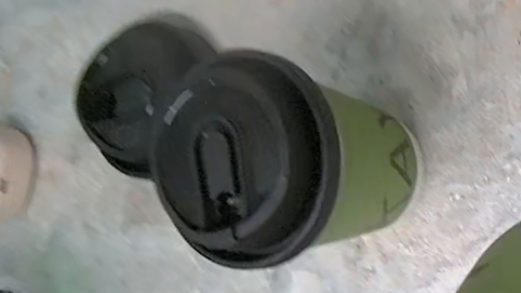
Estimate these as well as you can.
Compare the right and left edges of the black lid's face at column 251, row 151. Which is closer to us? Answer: the right edge
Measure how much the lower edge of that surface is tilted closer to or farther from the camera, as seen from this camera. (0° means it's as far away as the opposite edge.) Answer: closer to the camera by 7 deg
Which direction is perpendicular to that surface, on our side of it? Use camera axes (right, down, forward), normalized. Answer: (-0.62, -0.10, -0.78)
